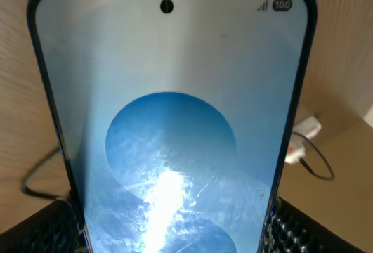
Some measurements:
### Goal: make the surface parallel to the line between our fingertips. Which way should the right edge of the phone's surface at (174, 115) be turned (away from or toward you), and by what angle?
Turn it 3° away from me.

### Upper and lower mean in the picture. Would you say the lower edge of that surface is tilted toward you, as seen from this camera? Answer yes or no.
No.

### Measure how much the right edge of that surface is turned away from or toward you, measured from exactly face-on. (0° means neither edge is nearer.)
3° toward me.

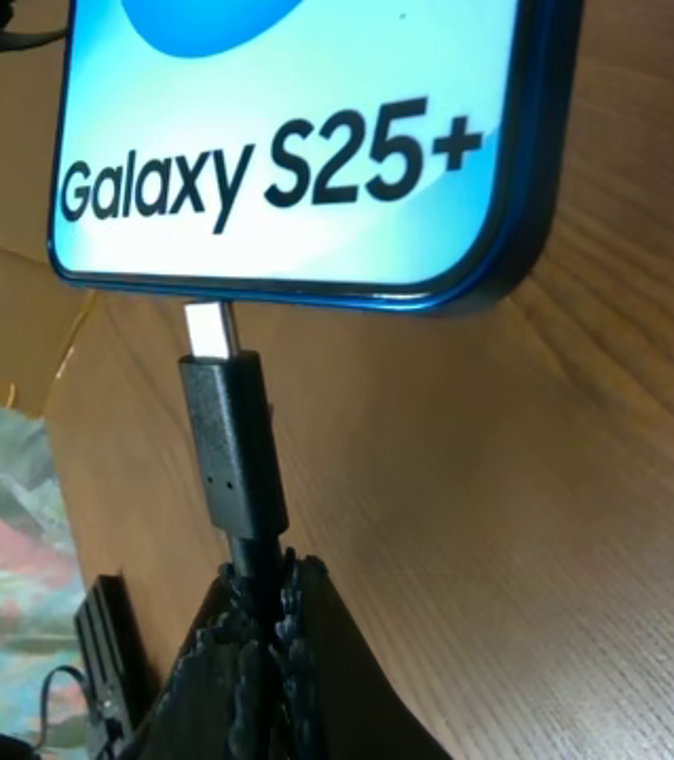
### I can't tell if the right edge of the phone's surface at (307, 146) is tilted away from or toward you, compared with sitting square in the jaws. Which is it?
Toward me.

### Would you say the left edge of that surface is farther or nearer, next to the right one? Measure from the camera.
Farther.

